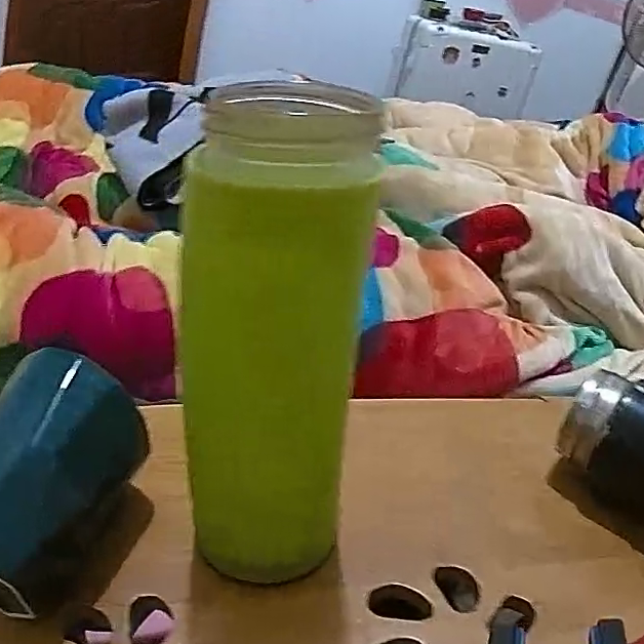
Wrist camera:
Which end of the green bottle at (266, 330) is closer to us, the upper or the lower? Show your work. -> Ends: upper (303, 82); lower (263, 582)
Axis, lower to upper (right, down, forward): (0.10, -0.87, -0.48)
Result: upper
